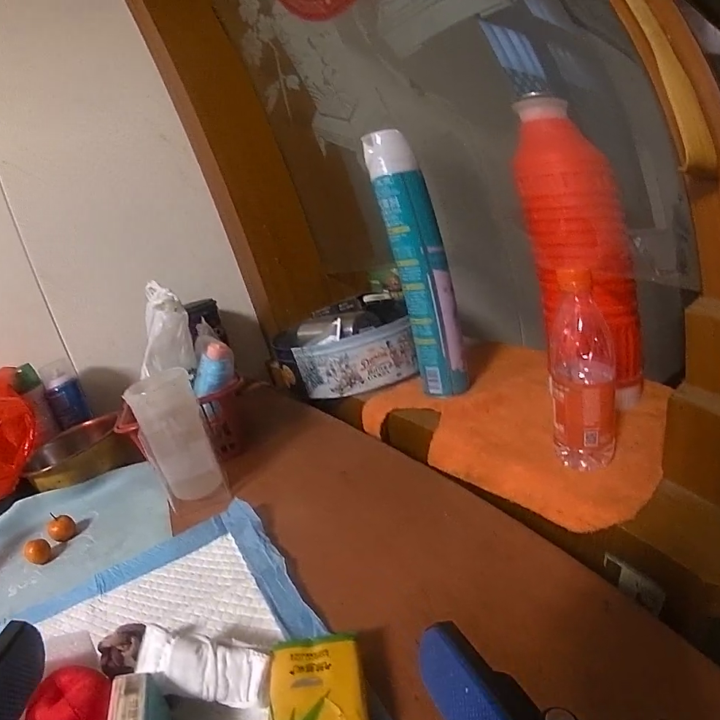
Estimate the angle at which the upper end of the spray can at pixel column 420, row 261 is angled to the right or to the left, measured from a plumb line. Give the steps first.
Ends: upper column 380, row 130; lower column 445, row 397
Axis, lower to upper (right, down, forward): x=-0.21, y=-0.93, z=-0.30
Up: x=-0.22, y=-0.94, z=-0.28
Result: to the right by 1°

